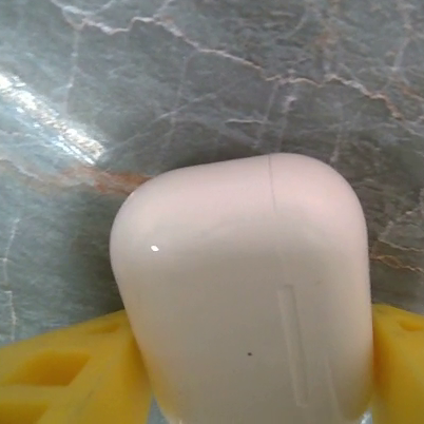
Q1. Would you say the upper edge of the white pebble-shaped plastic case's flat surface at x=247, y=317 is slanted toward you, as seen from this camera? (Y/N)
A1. Y

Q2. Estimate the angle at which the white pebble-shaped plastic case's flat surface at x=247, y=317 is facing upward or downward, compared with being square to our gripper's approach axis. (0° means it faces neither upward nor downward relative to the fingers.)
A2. 7 deg up

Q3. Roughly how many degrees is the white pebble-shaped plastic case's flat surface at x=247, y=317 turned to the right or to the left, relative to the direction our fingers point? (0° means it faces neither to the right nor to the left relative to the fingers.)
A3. 1 deg left

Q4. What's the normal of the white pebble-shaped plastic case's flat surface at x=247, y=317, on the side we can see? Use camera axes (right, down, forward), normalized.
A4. (-0.12, 0.43, -0.90)

